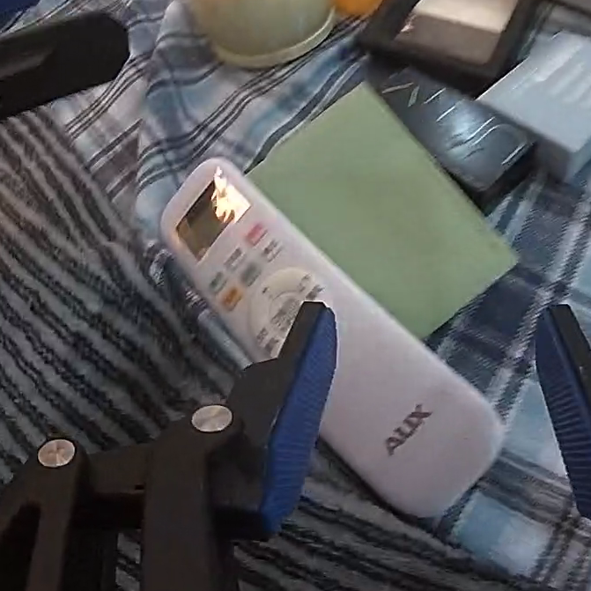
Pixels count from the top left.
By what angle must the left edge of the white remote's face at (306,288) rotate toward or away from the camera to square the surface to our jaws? turn it 14° toward the camera
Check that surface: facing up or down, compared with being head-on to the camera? up
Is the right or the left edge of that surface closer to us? the right edge
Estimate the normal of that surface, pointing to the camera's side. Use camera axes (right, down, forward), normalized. [-0.46, -0.22, -0.86]
